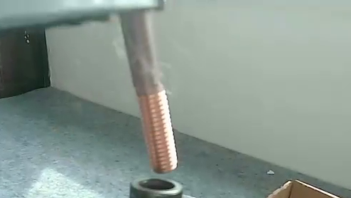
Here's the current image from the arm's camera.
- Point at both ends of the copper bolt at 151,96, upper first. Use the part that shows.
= 132,11 and 167,172
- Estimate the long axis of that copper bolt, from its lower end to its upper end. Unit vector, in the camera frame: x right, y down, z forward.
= [-0.19, -0.97, -0.15]
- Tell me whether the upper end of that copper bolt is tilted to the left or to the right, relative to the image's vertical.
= To the left
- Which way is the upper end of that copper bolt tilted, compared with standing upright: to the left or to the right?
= To the left
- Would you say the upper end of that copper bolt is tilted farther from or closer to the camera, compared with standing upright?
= Farther from the camera
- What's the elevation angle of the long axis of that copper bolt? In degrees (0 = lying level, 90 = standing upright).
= 73 degrees
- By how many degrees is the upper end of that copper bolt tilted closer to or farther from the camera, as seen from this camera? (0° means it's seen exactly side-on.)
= Closer to the camera by 8 degrees
